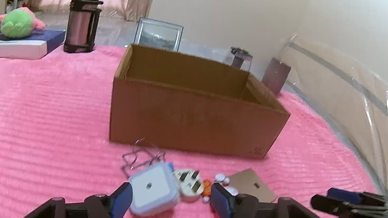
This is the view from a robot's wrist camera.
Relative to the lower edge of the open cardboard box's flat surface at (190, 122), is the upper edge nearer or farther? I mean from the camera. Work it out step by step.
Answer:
Normal (right, down, forward): (0.17, 0.54, -0.82)
Result: nearer
